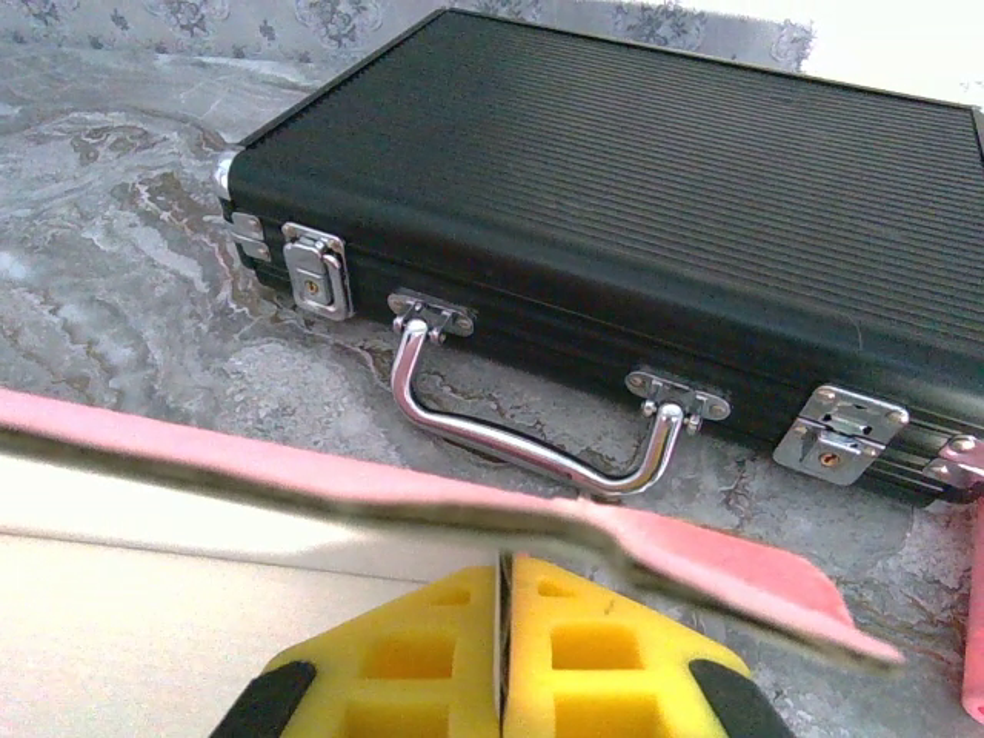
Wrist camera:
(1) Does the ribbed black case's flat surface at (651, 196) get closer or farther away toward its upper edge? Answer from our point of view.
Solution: Farther away.
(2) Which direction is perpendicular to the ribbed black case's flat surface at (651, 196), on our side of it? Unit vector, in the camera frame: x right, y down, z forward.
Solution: (0.02, -0.66, -0.75)
